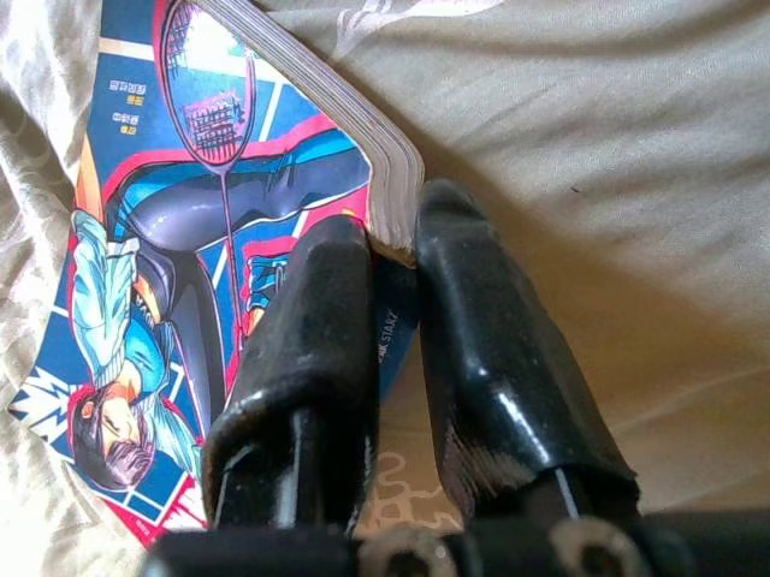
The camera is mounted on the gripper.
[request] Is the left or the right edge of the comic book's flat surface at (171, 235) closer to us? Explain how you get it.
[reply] Normal (right, down, forward): x=-0.49, y=0.18, z=-0.85
Result: Right
